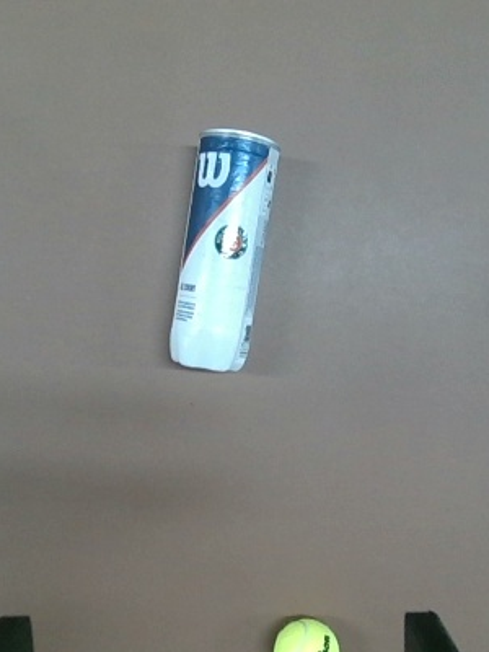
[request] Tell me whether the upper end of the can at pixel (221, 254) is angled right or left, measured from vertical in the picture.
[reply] right
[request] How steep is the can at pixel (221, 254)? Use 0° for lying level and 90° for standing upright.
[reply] 0°
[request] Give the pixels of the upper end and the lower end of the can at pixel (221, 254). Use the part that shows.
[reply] (239, 130) and (204, 369)
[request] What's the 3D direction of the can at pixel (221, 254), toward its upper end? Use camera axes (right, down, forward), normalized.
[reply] [0.15, -0.99, -0.04]
